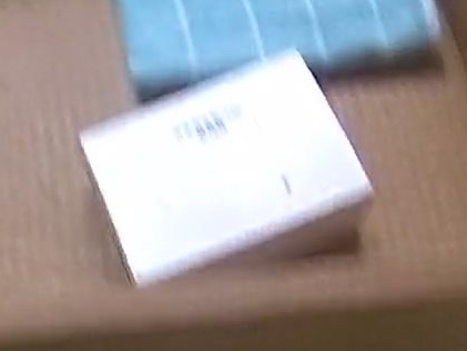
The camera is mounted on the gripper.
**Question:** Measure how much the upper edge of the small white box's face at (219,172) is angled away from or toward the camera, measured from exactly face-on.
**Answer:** Away by 28 degrees

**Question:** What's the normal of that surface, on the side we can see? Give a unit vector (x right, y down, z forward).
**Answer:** x=0.02, y=-0.46, z=-0.89

